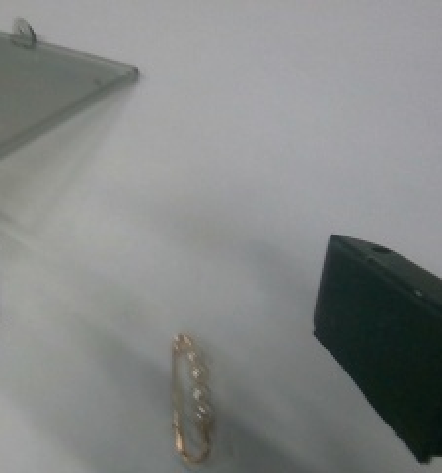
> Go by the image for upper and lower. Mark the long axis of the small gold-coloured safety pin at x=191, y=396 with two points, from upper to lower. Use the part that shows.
x=189, y=333 and x=193, y=464
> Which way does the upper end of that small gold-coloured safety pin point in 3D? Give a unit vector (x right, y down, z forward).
(-0.07, -0.85, 0.52)
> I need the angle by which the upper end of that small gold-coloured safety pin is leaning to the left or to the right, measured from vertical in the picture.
2° left
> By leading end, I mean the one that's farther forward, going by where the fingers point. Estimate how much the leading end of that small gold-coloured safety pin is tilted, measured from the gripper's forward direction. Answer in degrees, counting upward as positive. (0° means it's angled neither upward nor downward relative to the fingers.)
40
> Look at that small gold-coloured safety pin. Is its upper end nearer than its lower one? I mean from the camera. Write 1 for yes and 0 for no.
0
